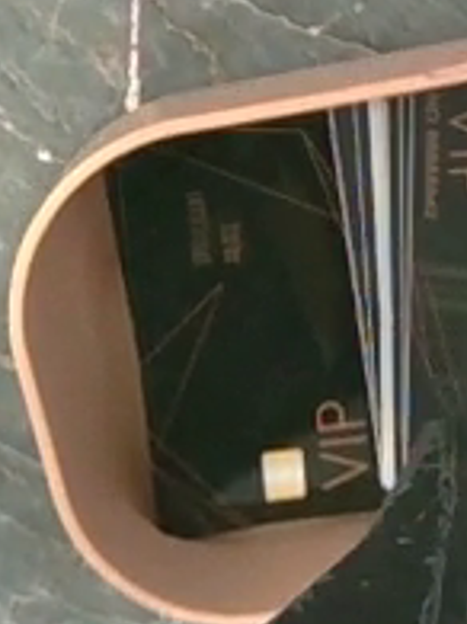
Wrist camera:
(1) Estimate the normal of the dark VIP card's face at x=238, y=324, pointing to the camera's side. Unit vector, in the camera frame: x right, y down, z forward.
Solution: x=0.04, y=0.29, z=-0.96
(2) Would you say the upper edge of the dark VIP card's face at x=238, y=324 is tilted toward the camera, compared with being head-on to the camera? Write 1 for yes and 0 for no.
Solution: 1
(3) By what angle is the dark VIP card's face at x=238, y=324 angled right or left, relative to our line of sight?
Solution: 3° right
